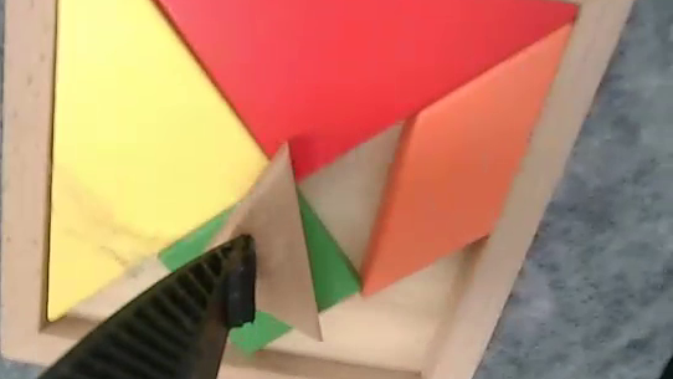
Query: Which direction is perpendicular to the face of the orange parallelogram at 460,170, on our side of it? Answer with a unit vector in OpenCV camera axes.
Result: (0.08, 0.42, -0.90)
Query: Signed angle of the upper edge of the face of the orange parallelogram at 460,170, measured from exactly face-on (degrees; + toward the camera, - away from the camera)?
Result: 24
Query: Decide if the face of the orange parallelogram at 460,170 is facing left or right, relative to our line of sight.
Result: right
